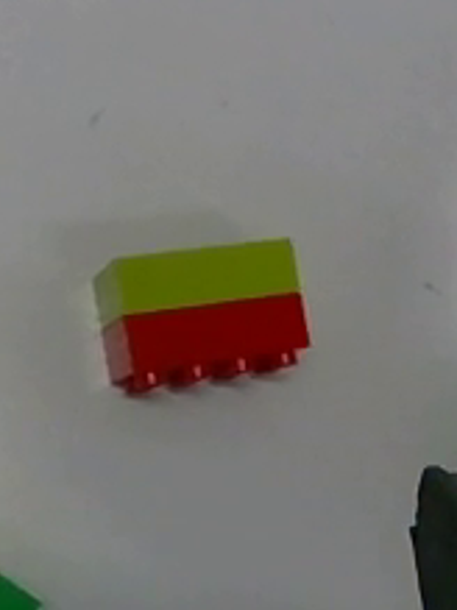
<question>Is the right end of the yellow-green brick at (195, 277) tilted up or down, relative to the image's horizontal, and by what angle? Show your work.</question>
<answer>Ends: right (296, 263); left (94, 291)
Result: up by 8°</answer>
